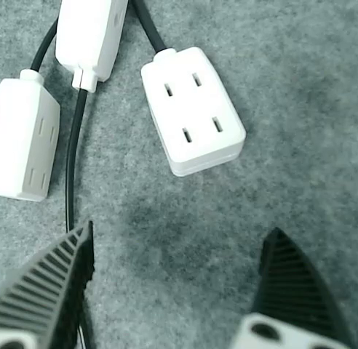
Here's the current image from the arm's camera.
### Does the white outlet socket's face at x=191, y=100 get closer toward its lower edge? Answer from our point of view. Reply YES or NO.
YES

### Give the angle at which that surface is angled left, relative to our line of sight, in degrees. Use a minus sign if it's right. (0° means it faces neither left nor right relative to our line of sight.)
0

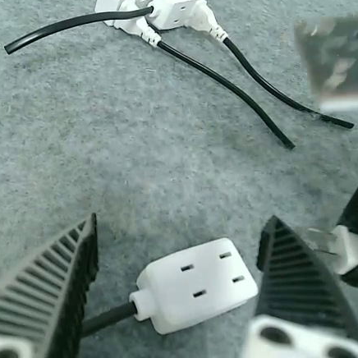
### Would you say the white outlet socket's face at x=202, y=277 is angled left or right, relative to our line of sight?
Right.

